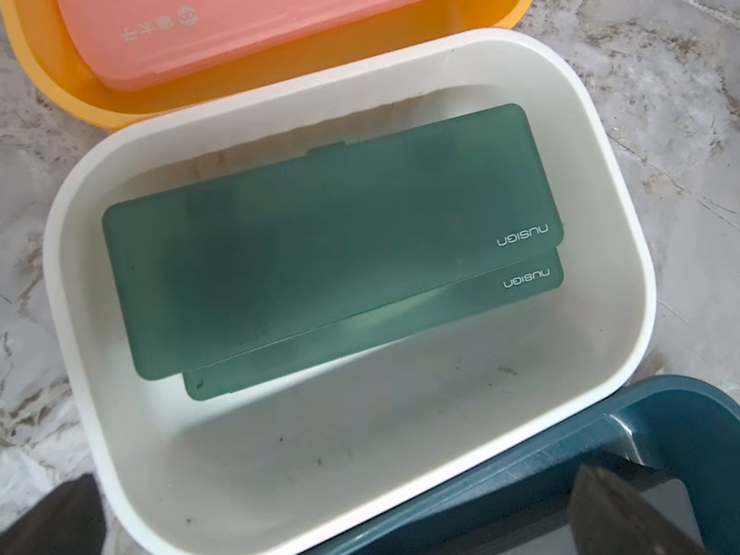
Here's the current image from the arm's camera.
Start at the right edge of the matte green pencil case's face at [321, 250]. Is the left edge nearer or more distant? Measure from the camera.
Nearer.

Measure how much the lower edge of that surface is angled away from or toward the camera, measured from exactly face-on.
6 degrees toward the camera.

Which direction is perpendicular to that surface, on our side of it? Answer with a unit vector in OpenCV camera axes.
[0.24, -0.06, -0.97]

